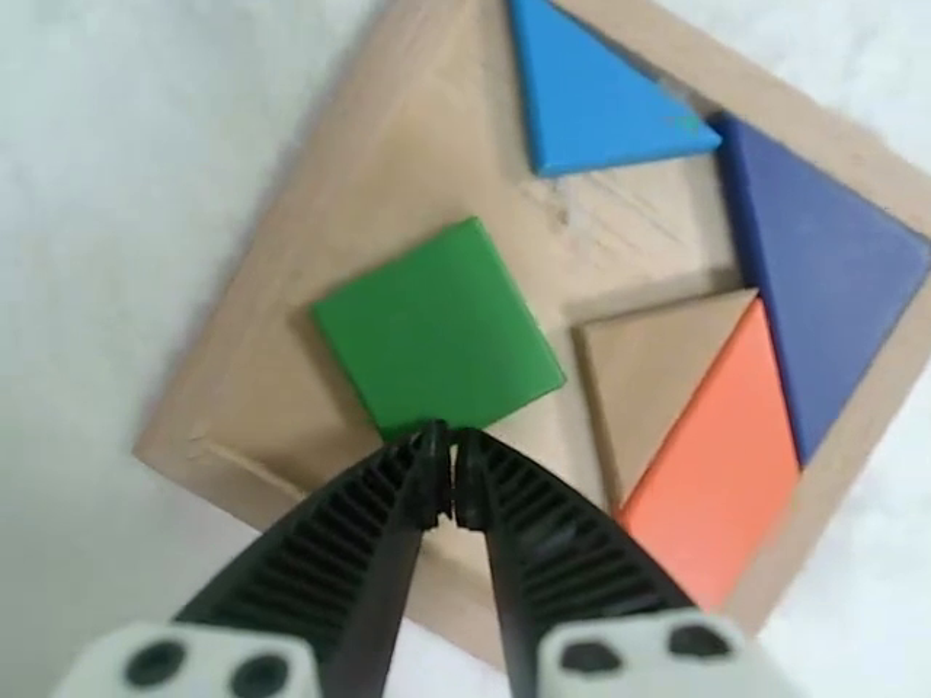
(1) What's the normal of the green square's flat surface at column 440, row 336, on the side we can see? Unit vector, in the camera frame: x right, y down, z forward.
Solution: [0.01, 0.09, -1.00]
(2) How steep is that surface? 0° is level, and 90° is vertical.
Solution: 2°
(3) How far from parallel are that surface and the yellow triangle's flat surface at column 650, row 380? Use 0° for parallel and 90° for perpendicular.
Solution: 2°
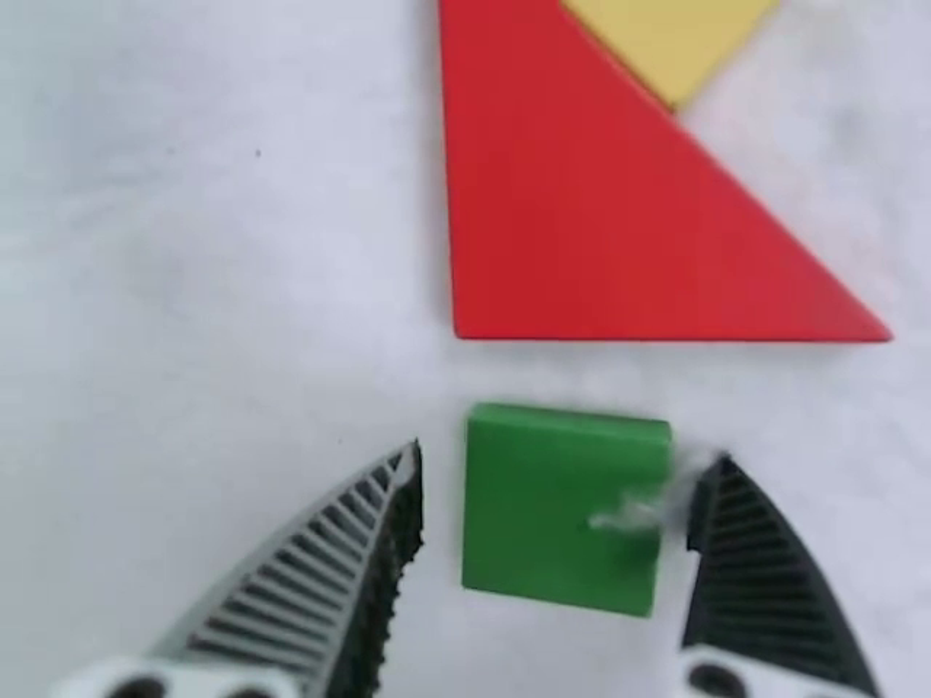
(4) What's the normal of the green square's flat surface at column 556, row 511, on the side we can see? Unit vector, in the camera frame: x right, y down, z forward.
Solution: [-0.19, 0.33, -0.92]
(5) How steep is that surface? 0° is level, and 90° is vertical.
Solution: 3°
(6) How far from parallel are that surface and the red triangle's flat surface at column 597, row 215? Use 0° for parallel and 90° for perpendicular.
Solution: 2°
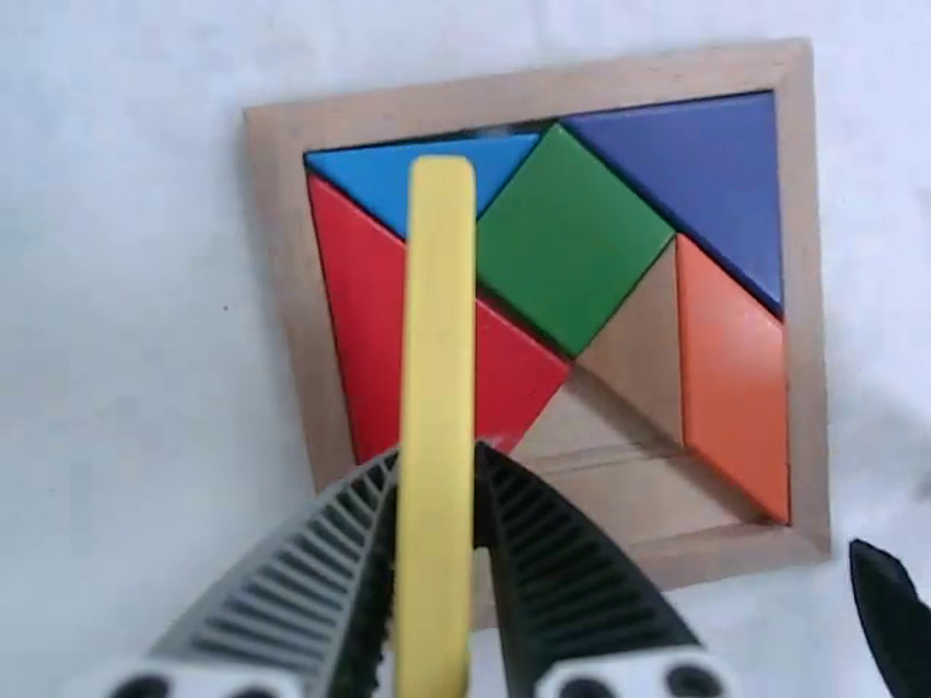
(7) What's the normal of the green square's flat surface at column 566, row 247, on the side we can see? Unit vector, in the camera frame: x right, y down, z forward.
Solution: [0.10, 0.24, -0.96]
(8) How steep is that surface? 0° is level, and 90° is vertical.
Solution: 1°
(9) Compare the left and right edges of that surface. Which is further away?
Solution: right
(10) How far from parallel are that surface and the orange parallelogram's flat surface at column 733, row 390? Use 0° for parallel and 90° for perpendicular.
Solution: 1°
